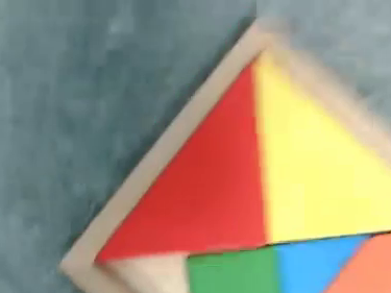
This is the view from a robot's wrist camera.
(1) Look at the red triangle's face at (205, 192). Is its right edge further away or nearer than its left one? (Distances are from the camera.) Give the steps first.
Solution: Normal (right, down, forward): x=-0.18, y=-0.15, z=-0.97
Result: nearer
